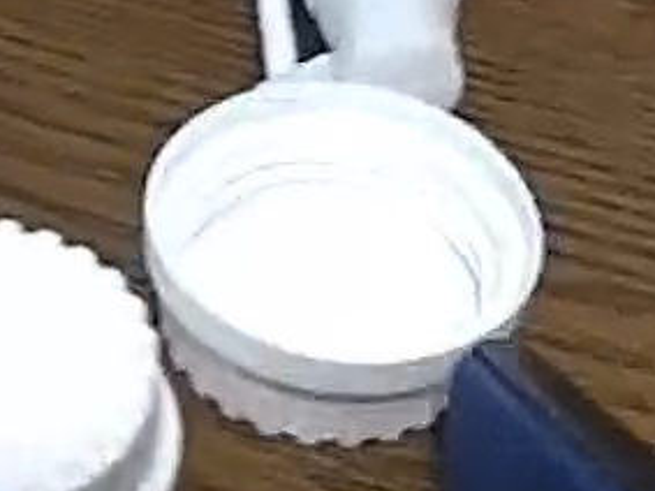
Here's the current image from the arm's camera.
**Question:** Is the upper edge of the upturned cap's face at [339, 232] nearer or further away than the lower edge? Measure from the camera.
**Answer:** further away

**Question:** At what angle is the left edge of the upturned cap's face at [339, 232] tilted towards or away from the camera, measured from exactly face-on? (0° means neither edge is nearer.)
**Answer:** 7 degrees towards

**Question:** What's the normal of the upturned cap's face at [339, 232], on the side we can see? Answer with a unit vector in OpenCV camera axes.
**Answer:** x=0.09, y=-0.60, z=-0.79

